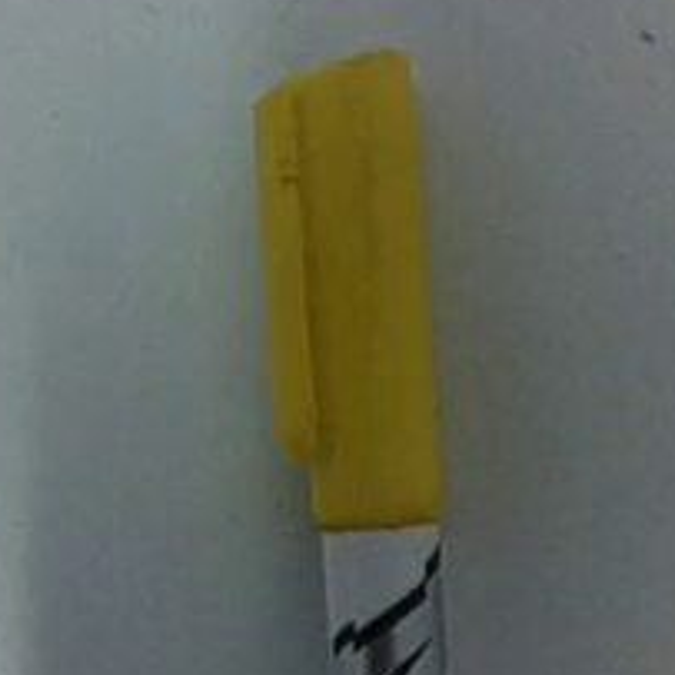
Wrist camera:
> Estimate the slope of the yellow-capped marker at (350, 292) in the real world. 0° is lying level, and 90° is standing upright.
4°
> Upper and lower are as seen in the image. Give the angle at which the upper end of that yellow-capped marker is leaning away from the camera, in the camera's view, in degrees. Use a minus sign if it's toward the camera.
6
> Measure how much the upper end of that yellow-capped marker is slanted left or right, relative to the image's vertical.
left by 5°
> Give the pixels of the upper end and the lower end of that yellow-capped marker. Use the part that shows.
(328, 56) and (372, 528)
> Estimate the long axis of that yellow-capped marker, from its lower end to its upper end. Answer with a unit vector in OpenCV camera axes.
x=-0.09, y=-0.99, z=0.07
